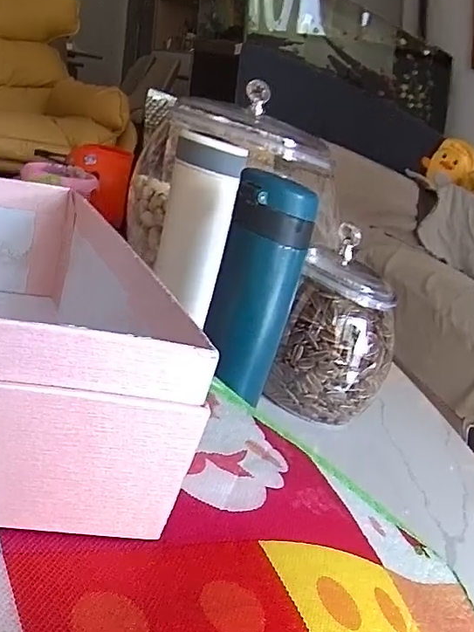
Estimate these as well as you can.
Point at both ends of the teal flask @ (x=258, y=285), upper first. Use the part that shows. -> (x=278, y=175) and (x=229, y=395)
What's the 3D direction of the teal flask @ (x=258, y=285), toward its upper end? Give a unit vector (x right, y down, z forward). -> x=0.27, y=-0.92, z=-0.30
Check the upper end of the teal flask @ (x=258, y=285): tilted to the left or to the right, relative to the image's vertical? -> Right.
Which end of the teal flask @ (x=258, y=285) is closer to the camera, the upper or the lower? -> Upper.
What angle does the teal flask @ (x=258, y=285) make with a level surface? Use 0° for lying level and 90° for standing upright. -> 87°.
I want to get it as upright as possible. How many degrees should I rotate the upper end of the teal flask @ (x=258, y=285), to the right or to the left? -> Turn it 3° right.
